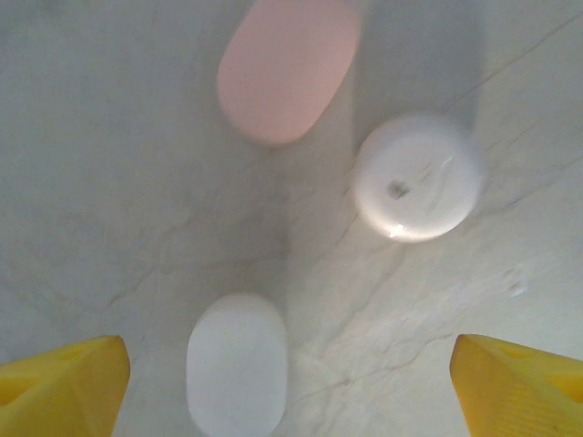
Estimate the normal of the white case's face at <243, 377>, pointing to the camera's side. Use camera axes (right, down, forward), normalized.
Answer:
(0.08, 0.11, -0.99)
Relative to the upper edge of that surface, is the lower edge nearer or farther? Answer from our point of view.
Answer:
Farther
